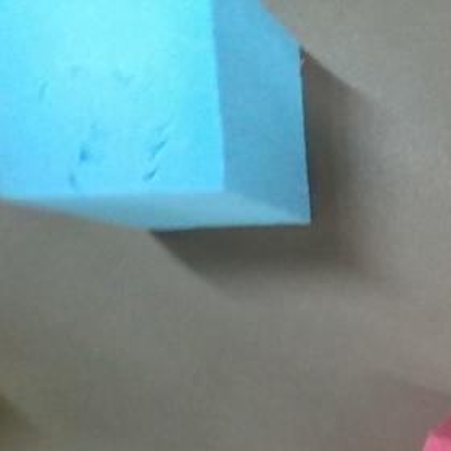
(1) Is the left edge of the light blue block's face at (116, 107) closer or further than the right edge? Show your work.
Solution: Normal (right, down, forward): x=-0.42, y=-0.09, z=-0.90
Result: Further.
